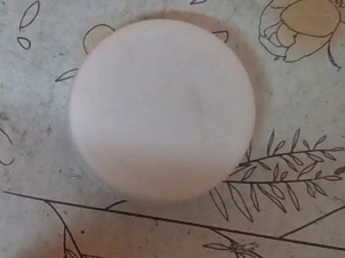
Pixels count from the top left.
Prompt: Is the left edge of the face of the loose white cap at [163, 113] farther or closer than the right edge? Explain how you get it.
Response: Normal (right, down, forward): x=0.22, y=-0.14, z=-0.97
Result: closer

